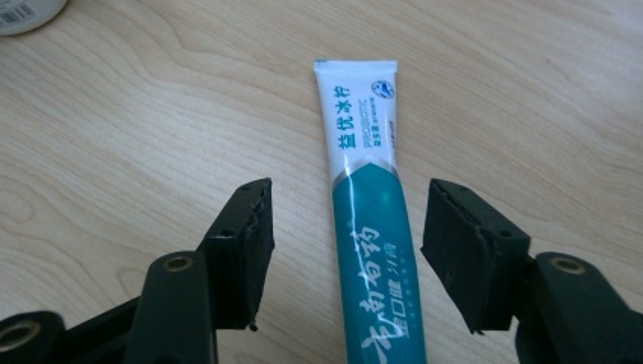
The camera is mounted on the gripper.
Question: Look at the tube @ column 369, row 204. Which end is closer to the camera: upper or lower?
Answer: lower

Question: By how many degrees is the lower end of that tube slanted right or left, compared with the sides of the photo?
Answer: right by 8 degrees

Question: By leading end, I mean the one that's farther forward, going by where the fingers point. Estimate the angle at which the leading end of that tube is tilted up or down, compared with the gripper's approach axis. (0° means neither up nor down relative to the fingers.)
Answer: up by 50 degrees

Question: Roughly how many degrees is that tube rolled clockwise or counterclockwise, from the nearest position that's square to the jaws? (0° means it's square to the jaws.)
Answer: counterclockwise by 6 degrees

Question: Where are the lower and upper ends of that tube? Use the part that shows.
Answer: column 390, row 363 and column 349, row 55

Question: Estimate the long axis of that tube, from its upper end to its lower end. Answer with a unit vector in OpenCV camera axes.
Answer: (0.07, 0.93, -0.37)

